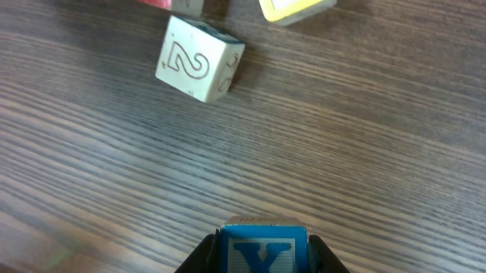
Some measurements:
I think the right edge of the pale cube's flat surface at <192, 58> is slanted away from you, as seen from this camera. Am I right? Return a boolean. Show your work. Normal (right, down, forward): x=-0.30, y=0.31, z=-0.90
Result: False
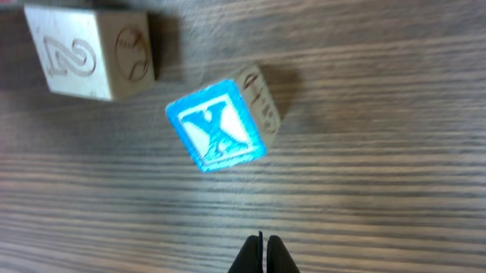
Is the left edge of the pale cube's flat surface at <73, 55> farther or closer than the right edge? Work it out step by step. Normal (right, down, forward): x=-0.29, y=0.41, z=-0.86
Result: Farther.
